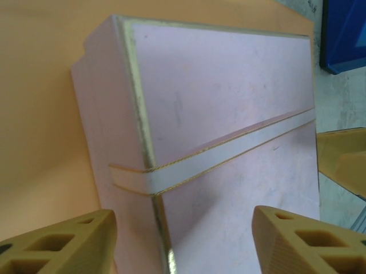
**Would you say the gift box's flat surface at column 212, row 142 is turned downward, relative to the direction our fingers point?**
no

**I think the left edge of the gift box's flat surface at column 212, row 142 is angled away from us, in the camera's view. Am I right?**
no

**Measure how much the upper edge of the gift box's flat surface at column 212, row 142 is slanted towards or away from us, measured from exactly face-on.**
4 degrees towards

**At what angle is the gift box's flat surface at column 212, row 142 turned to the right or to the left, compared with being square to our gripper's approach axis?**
42 degrees right

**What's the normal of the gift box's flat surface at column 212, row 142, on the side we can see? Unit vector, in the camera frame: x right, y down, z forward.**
x=0.64, y=0.03, z=-0.77

